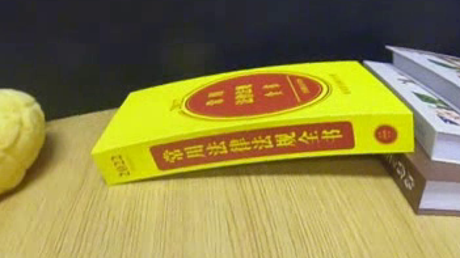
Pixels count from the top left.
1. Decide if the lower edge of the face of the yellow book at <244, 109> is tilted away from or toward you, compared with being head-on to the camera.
Toward me.
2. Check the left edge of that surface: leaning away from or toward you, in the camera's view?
Away from me.
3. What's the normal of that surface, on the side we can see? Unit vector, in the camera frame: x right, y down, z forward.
[-0.25, -0.87, -0.42]
